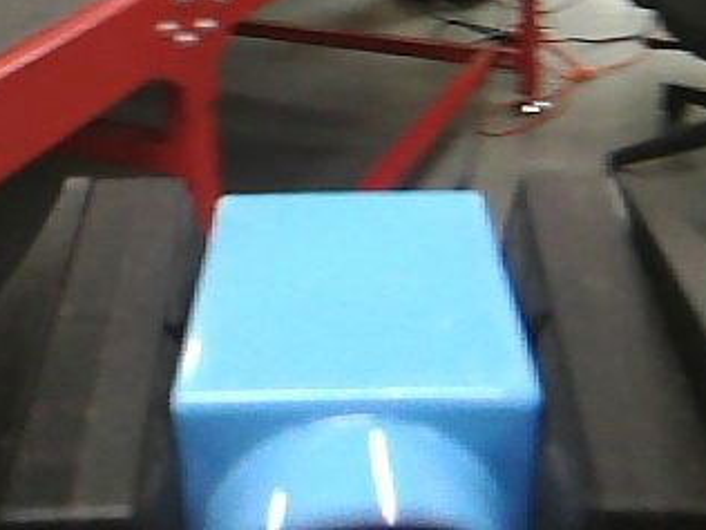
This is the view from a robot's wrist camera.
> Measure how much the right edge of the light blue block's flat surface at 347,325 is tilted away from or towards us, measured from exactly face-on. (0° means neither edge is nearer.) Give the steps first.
Normal (right, down, forward): [0.01, -0.82, -0.57]
Result: away from us by 1°
